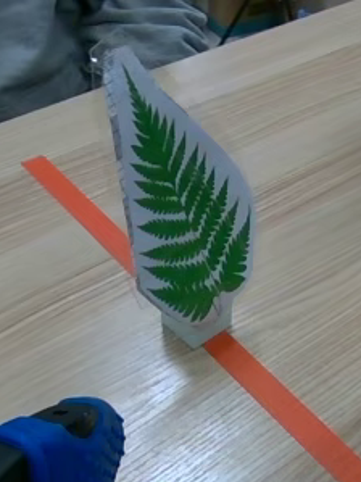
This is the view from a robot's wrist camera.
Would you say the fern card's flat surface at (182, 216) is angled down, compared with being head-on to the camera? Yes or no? Yes
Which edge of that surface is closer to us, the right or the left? Left
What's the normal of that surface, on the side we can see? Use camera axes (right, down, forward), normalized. [0.52, 0.20, -0.83]
